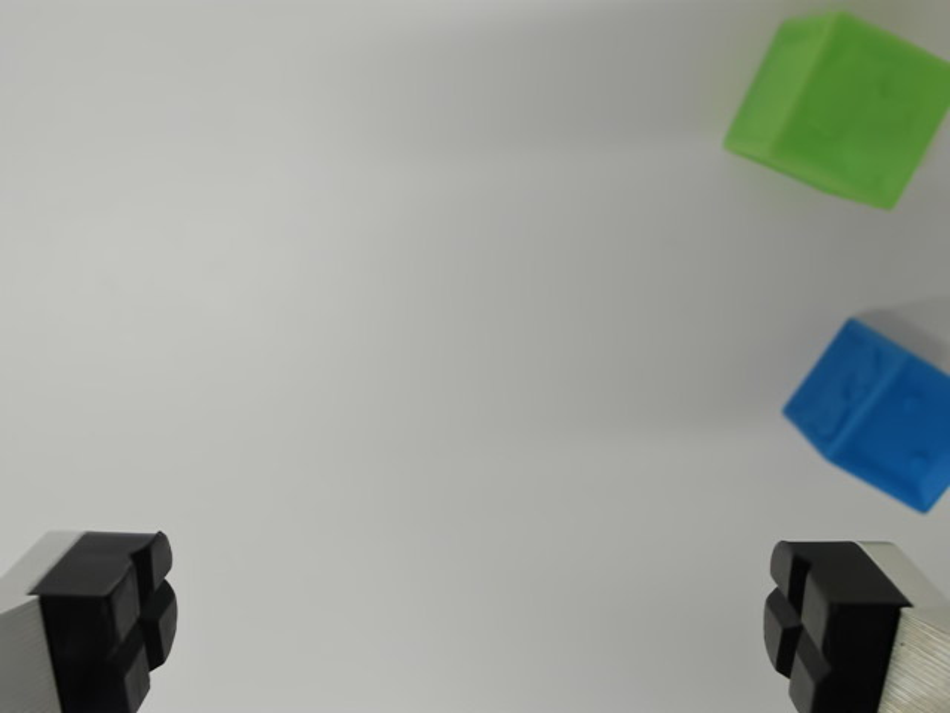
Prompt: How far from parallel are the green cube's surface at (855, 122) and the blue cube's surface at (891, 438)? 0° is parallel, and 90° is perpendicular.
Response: 1°

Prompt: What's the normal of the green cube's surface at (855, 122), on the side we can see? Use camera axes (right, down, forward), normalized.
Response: x=0.00, y=0.29, z=-0.96

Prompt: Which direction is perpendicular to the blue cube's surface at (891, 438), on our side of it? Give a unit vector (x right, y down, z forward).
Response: x=-0.02, y=0.28, z=-0.96

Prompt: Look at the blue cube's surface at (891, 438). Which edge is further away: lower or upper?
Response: The lower edge

